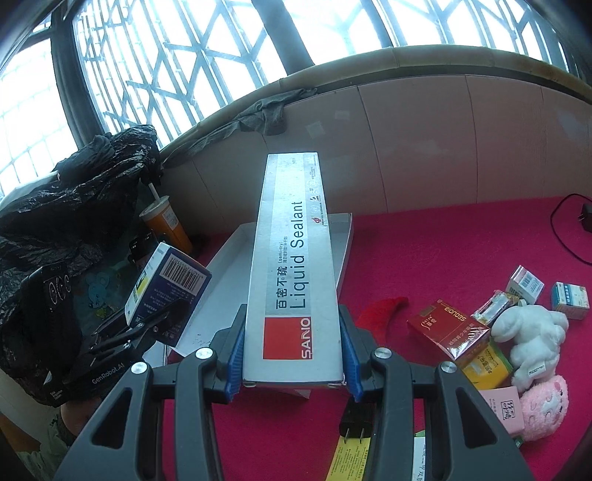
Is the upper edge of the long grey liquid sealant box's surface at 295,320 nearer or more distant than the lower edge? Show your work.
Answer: Normal (right, down, forward): x=-0.05, y=-0.66, z=-0.75
Result: More distant
